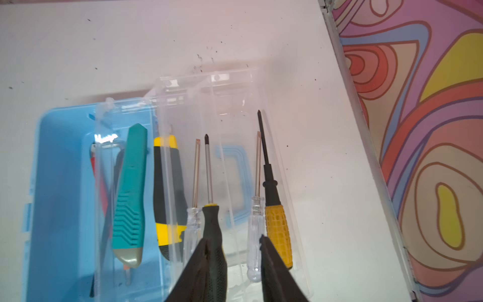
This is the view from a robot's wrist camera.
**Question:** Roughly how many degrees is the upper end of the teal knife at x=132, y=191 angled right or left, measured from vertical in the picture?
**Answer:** right by 5 degrees

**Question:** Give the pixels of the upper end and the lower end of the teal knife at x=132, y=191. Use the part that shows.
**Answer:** x=138, y=123 and x=124, y=270

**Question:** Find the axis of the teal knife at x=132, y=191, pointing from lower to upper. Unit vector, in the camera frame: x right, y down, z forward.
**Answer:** (-0.08, -0.96, 0.28)

